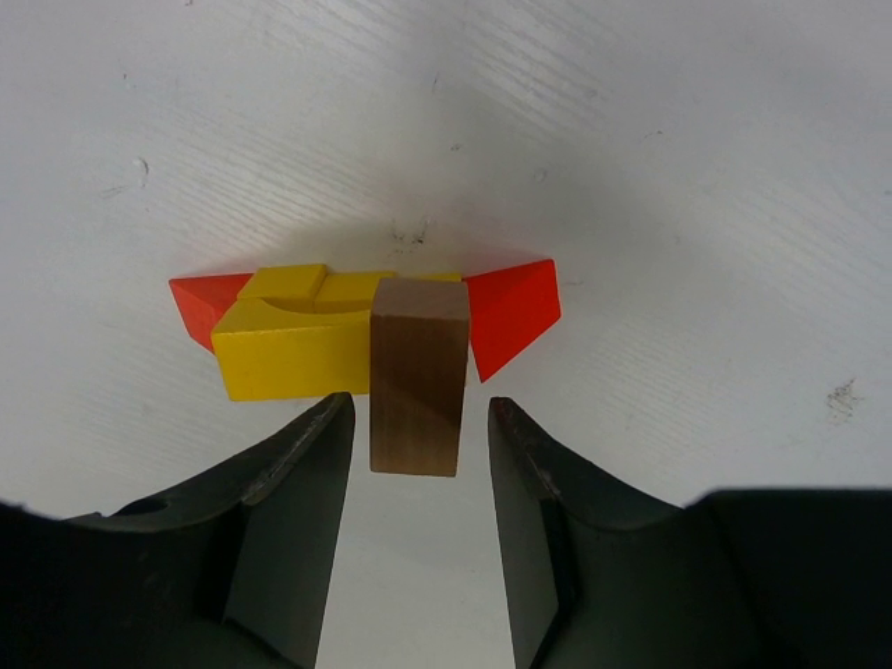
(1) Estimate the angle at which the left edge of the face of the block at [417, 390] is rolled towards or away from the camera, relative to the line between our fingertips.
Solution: towards by 1 degree
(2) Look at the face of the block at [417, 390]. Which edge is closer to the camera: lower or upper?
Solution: upper
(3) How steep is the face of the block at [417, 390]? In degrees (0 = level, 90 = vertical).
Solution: 2 degrees
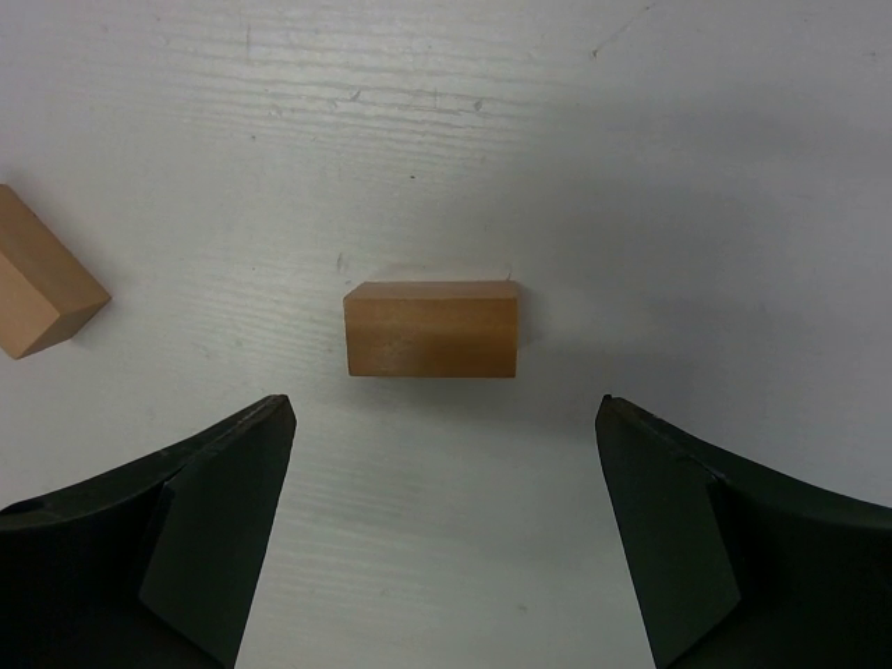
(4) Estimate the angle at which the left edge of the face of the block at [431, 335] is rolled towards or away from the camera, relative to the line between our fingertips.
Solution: away by 4 degrees
